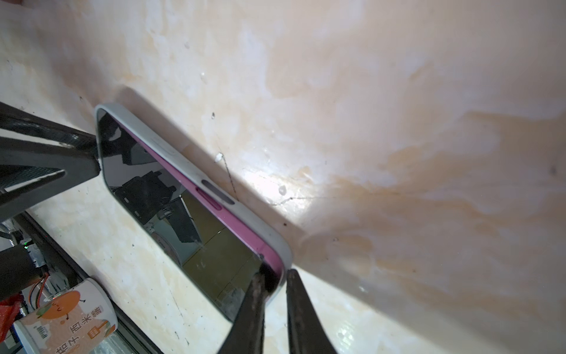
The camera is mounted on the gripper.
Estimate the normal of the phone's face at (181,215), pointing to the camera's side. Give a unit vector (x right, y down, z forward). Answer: (-0.36, 0.30, -0.88)
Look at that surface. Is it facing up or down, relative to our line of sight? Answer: Down.
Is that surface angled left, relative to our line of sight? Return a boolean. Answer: True
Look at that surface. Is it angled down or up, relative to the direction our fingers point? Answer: Up.
